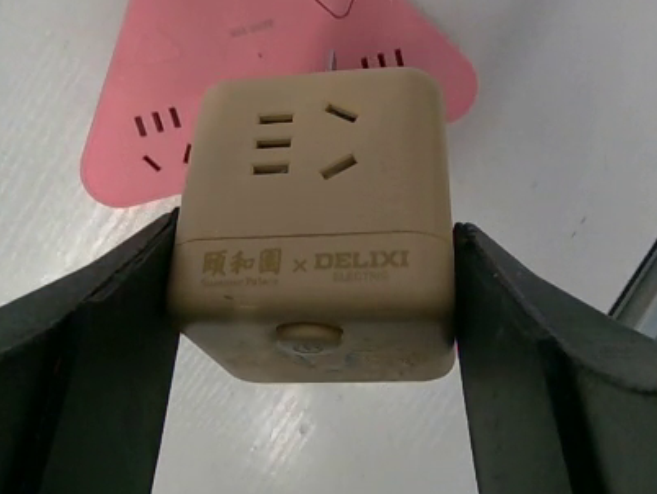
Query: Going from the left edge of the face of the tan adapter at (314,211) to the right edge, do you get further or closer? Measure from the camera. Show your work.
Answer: Normal (right, down, forward): x=-0.15, y=-0.43, z=-0.89
Result: Closer.
